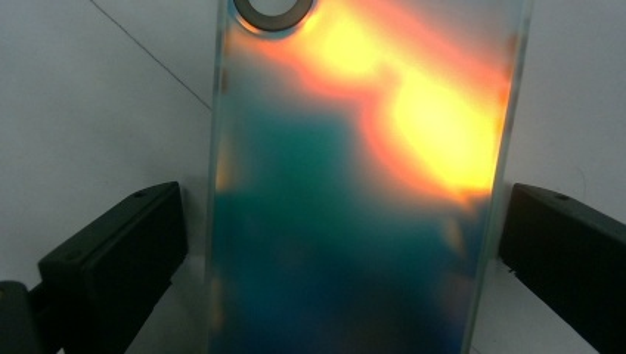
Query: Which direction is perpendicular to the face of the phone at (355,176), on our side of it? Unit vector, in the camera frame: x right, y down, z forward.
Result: (-0.02, 0.15, -0.99)
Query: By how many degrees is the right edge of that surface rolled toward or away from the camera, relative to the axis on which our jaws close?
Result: Toward by 2 degrees.
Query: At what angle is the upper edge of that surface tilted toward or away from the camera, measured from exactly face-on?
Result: Toward by 9 degrees.
